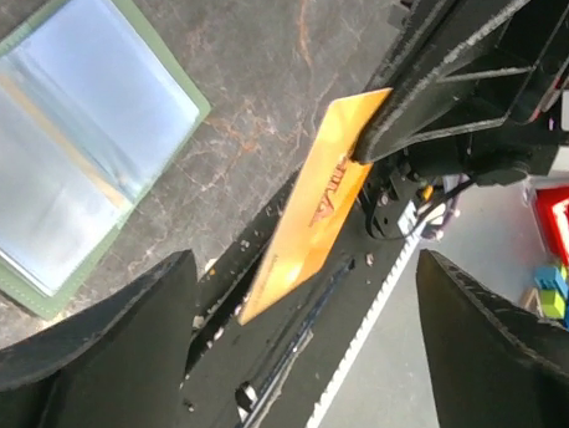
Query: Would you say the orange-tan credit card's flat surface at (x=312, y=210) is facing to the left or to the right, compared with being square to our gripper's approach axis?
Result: To the right
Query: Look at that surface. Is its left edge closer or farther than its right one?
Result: Closer
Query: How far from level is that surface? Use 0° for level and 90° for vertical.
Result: 37 deg
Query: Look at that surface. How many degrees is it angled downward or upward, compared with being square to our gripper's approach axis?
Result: 0 deg
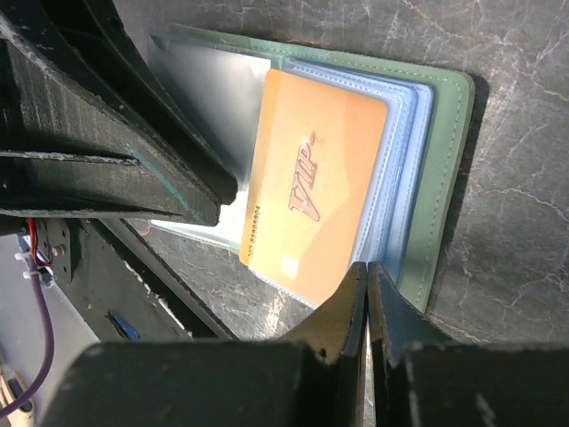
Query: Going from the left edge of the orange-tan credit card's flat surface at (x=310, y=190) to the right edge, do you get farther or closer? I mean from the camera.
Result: Closer
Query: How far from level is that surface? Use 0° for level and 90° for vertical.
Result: 5 deg
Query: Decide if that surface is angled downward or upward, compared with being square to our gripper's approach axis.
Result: Upward
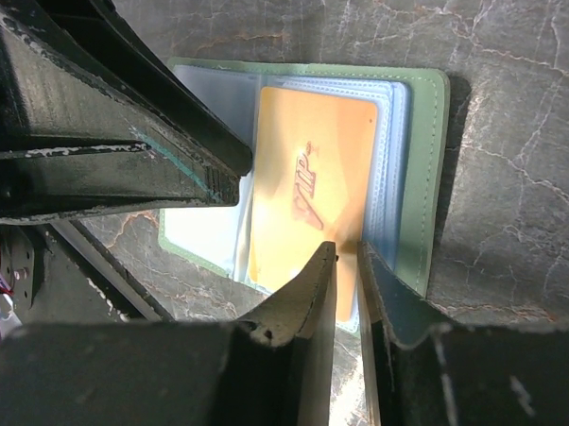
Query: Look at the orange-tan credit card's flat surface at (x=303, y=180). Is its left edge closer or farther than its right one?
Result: Farther
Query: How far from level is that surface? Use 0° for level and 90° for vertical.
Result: 2 deg
